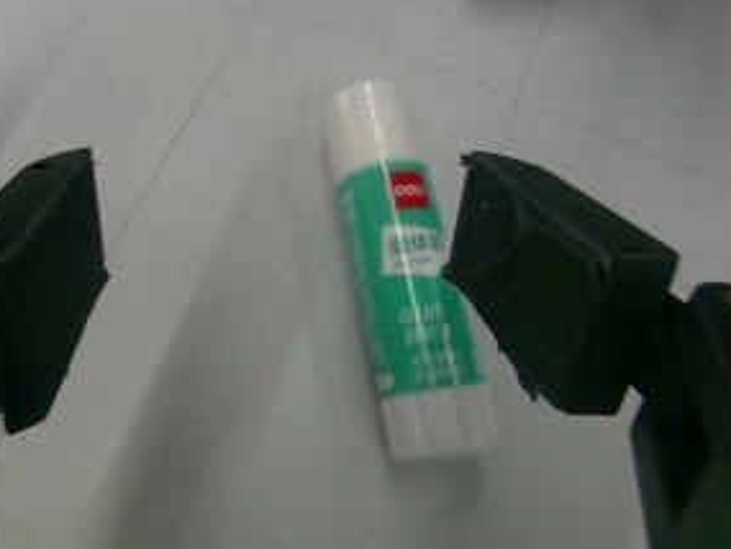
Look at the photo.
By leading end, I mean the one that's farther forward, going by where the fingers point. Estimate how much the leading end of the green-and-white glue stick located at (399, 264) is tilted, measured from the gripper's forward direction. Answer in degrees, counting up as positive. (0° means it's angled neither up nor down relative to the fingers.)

54

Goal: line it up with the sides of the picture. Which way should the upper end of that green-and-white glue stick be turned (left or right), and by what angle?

Turn it right by 15 deg.

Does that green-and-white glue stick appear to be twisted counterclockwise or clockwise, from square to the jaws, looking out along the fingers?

Counterclockwise.

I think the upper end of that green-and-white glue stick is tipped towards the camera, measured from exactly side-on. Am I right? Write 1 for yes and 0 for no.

0

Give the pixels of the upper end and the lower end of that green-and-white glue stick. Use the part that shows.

(351, 86) and (450, 455)

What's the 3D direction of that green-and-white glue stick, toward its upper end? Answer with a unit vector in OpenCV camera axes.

[-0.22, -0.95, 0.21]

